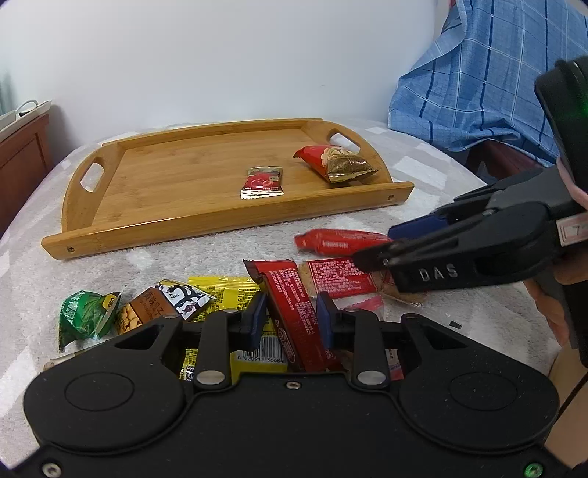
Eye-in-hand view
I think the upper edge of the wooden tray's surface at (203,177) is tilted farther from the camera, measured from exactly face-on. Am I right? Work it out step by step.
Normal (right, down, forward): (0.06, -0.77, -0.64)
Result: Yes

